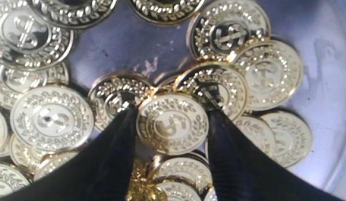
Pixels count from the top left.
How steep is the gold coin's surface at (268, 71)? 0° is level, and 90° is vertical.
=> 3 deg
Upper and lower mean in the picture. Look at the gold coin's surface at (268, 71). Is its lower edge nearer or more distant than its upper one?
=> more distant
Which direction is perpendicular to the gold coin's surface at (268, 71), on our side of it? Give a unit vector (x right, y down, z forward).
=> [0.04, 0.49, -0.87]
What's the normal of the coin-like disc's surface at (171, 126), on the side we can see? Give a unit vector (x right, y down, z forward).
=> [-0.01, 0.41, -0.91]
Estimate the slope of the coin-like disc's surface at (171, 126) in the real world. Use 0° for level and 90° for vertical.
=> 7 deg
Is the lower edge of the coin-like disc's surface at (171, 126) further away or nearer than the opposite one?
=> further away
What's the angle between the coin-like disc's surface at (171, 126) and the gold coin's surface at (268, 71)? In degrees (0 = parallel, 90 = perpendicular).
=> 6 deg
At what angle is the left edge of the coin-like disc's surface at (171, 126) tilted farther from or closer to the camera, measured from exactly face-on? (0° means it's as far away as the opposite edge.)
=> farther from the camera by 1 deg
